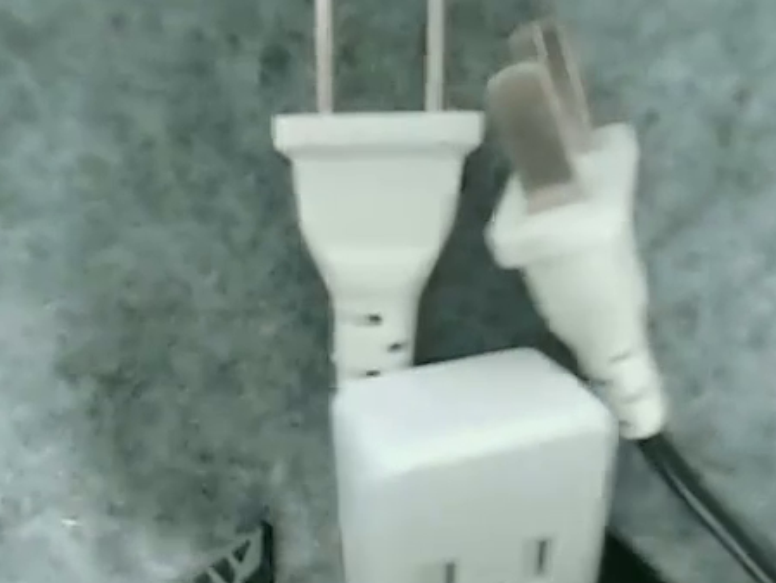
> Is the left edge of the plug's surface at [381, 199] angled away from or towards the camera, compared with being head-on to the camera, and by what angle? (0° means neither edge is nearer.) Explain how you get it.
Normal (right, down, forward): [0.01, 0.23, -0.97]
Result: 0°.
